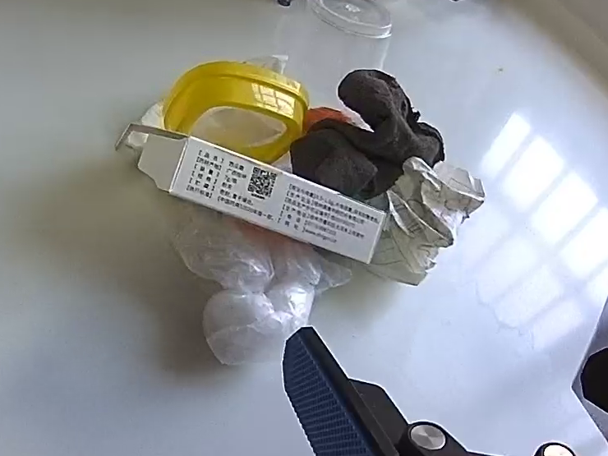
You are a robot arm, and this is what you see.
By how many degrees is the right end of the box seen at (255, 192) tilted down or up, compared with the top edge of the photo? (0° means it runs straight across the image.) 21° down
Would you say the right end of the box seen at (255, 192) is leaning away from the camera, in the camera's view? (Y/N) Y
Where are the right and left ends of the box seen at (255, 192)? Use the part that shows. (378, 241) and (131, 145)
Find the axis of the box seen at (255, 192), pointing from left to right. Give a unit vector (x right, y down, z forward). (0.87, 0.33, 0.36)
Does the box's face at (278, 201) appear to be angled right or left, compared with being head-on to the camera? right
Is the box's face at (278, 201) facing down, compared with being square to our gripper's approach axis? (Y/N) N
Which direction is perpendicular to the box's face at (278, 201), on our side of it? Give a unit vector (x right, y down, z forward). (0.38, 0.05, -0.92)
